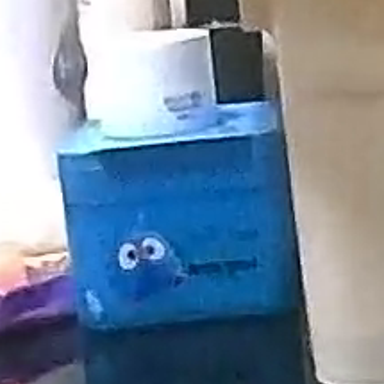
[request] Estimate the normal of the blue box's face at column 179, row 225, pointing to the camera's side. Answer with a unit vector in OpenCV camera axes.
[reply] x=-0.12, y=0.17, z=-0.98
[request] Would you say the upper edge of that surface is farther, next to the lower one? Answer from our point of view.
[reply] no
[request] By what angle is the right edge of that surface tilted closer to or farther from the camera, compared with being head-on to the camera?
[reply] closer to the camera by 8 deg
